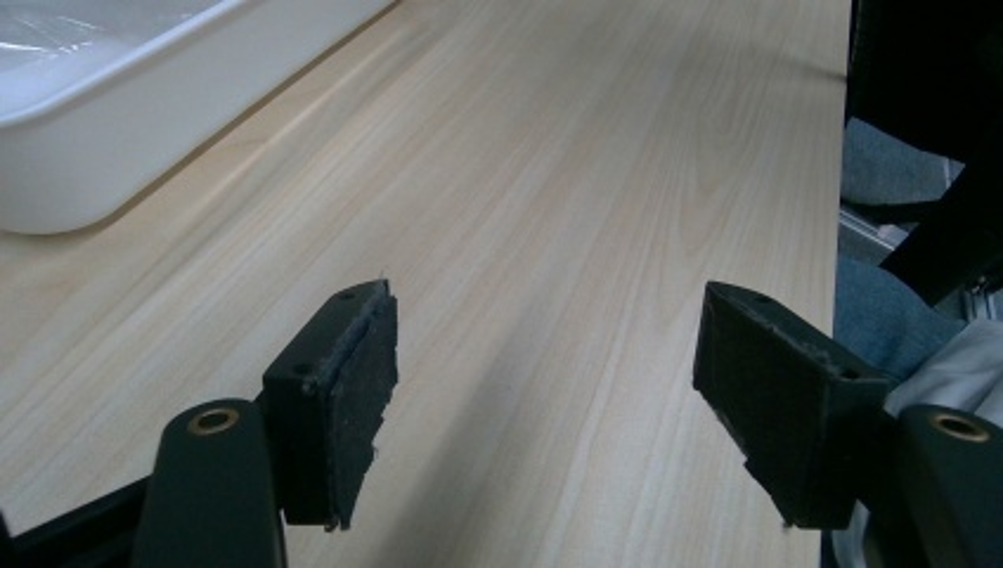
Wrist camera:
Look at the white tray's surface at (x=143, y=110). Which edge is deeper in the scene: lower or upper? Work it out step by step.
Normal (right, down, forward): x=0.84, y=0.54, z=-0.04
Result: The lower edge
